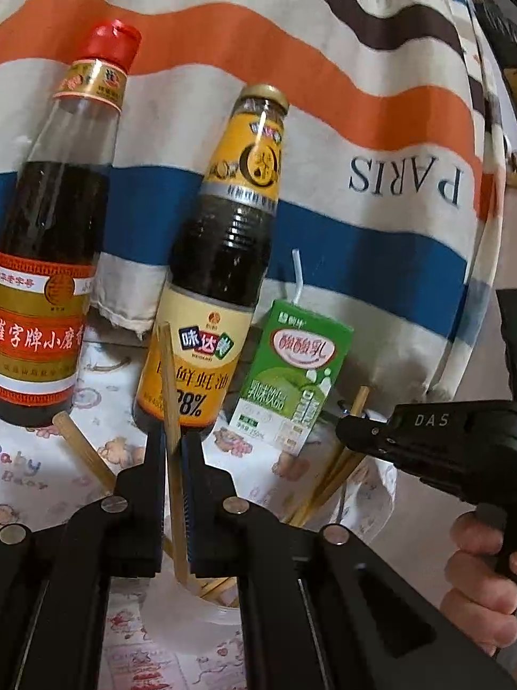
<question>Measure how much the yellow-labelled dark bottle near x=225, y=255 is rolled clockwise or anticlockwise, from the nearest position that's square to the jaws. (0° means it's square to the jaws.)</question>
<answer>clockwise by 11 deg</answer>
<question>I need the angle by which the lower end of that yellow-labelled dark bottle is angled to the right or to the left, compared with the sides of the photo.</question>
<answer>left by 13 deg</answer>
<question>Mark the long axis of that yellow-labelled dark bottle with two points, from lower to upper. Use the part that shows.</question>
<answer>x=182, y=429 and x=259, y=83</answer>
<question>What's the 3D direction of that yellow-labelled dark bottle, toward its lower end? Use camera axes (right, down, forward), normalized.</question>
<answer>(-0.27, 0.95, 0.17)</answer>
